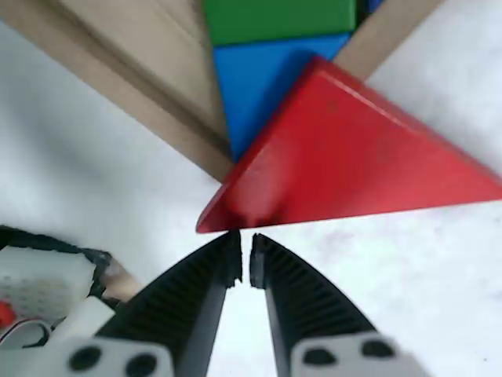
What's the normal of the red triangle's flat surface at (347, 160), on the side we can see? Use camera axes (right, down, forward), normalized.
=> x=-0.11, y=0.66, z=-0.74
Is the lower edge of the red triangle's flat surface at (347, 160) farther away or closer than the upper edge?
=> farther away
